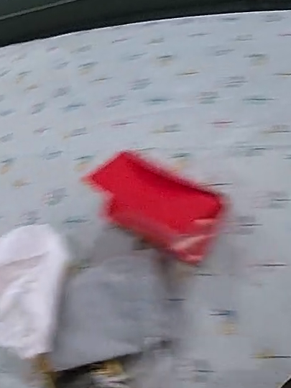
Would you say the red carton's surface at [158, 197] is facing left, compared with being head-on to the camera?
Yes.
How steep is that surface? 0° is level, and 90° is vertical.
6°.
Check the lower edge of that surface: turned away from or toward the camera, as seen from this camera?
Toward.
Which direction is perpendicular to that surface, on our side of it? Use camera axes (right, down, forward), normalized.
[-0.22, -0.57, -0.79]
